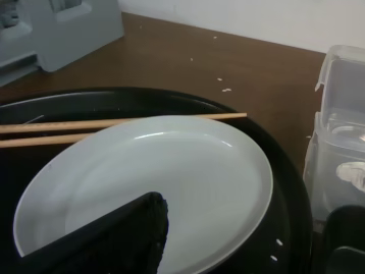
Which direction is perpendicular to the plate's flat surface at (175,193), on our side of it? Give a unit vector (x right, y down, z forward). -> [-0.07, -0.77, -0.64]
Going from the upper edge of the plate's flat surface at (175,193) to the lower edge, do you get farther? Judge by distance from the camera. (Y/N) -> N
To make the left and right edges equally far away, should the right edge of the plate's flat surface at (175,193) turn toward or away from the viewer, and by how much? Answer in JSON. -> {"turn": "away", "degrees": 8}
